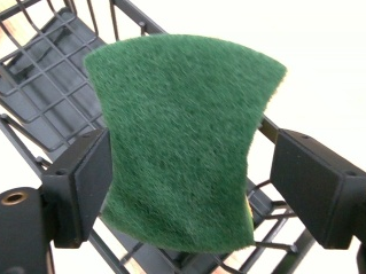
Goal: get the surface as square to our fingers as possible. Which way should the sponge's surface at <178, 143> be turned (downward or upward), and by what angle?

0°

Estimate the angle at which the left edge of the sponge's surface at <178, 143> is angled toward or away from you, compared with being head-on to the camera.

7° away from me

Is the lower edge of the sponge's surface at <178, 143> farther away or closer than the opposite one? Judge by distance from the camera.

farther away

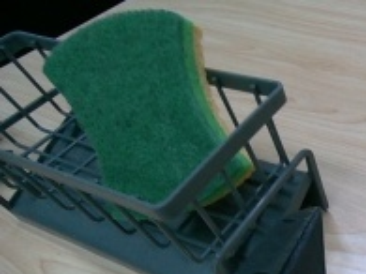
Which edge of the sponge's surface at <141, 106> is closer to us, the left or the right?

the right edge

